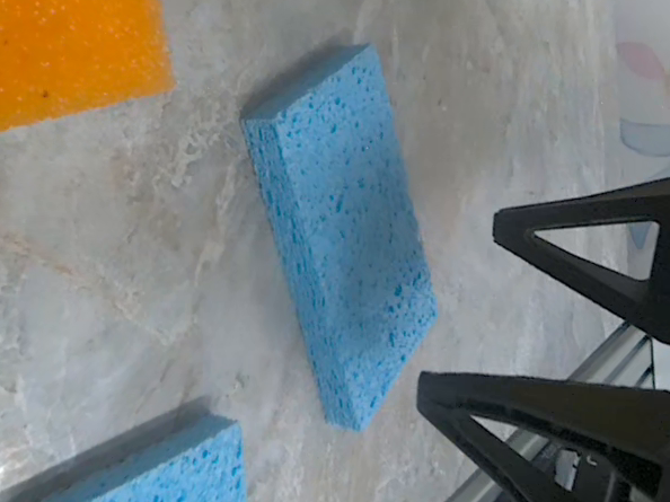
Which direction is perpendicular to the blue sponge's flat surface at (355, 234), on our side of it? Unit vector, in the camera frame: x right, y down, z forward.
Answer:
(0.84, 0.04, -0.54)
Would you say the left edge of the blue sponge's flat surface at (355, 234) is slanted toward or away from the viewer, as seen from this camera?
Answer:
toward
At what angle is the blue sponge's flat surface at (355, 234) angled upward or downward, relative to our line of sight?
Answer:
down by 3 deg
